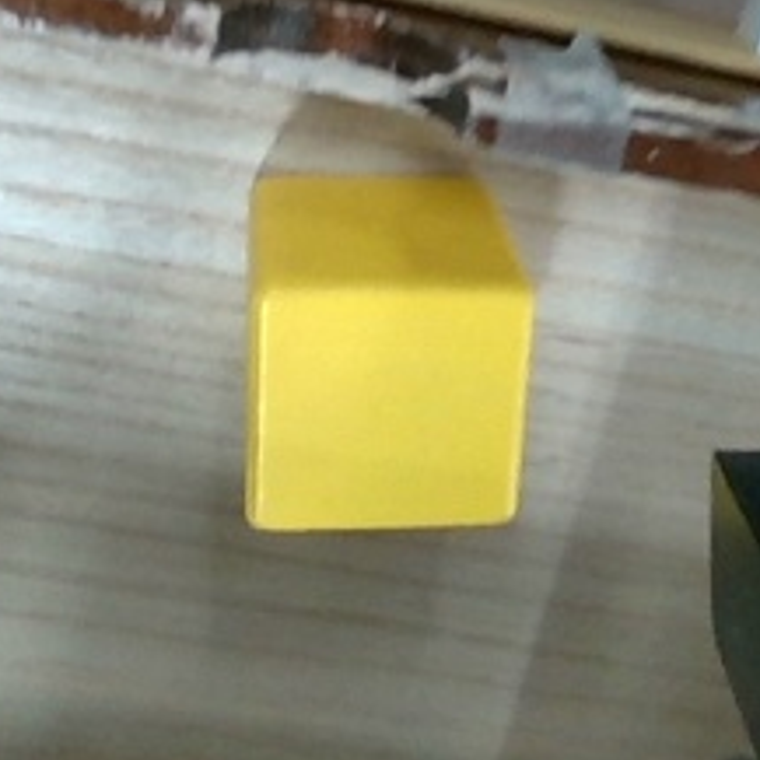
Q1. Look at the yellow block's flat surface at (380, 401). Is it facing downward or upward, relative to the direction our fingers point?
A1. downward

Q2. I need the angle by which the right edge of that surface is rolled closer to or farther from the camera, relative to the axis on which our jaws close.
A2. 5° farther from the camera

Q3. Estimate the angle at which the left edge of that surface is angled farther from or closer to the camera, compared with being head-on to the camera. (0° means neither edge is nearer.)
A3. 5° closer to the camera

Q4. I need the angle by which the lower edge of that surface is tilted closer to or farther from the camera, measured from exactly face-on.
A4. 33° farther from the camera

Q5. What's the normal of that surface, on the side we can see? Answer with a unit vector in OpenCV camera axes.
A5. (0.08, 0.52, -0.85)

